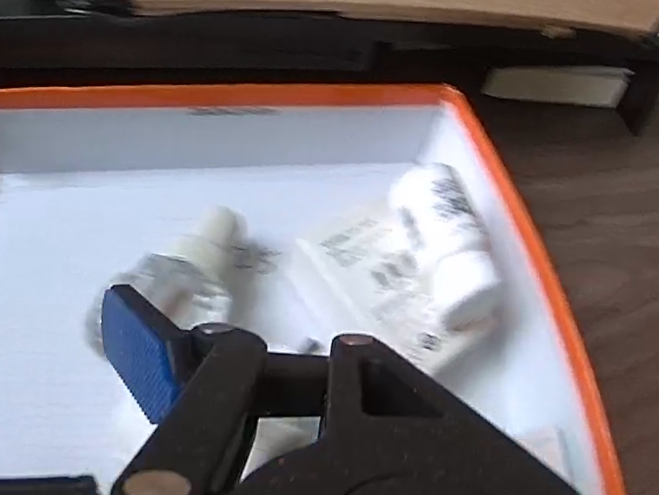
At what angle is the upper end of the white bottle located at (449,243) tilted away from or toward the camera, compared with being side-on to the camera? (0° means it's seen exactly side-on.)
away from the camera by 21°
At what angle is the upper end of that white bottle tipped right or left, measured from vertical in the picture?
left by 21°
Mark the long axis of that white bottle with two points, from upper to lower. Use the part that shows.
(417,165) and (476,322)
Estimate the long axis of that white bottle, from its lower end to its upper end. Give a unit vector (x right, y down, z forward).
x=-0.30, y=-0.86, z=0.42
